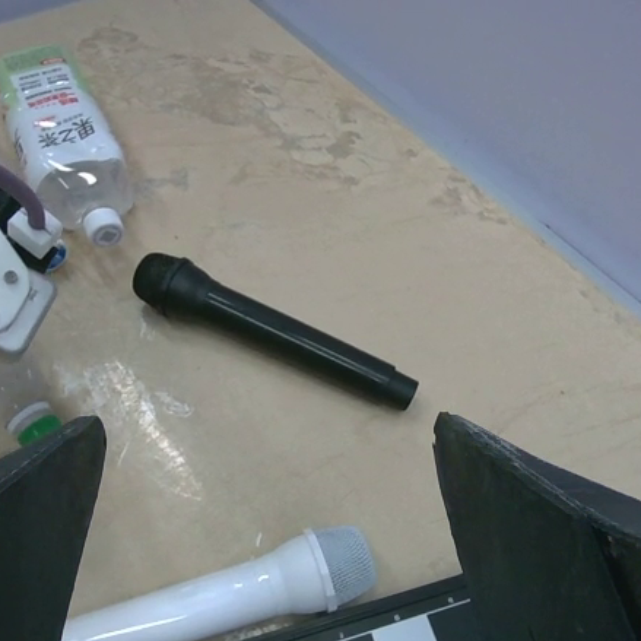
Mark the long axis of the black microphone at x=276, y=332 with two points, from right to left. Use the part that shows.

x=413, y=396 and x=137, y=267

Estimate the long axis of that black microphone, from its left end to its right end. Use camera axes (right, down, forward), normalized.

x=0.91, y=0.42, z=-0.07

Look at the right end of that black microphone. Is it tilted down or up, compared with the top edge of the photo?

Down

